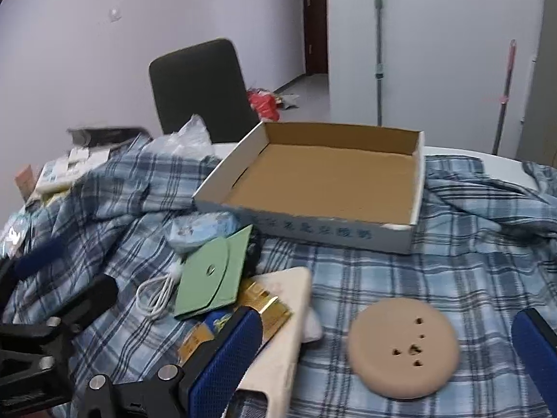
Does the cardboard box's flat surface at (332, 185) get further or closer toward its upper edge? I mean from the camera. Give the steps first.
Normal (right, down, forward): (-0.21, -0.74, -0.64)
Result: further
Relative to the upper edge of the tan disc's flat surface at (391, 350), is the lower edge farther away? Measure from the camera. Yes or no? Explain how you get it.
Normal (right, down, forward): (-0.23, -0.78, -0.58)
Result: no
